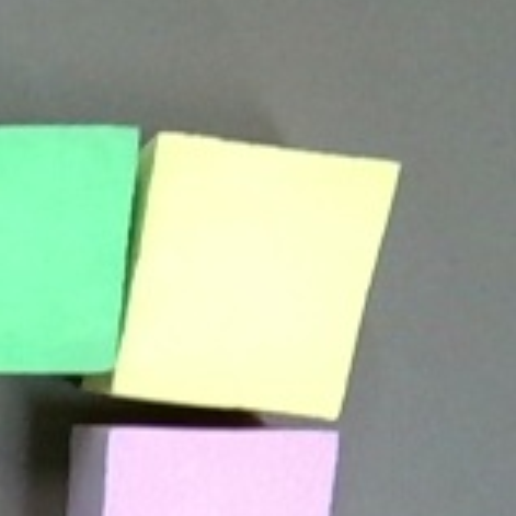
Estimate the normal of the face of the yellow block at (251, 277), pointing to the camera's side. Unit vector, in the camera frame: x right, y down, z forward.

x=0.25, y=-0.06, z=-0.97

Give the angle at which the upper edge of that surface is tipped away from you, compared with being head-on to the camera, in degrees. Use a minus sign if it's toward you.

3

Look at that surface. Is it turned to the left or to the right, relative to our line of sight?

Right.

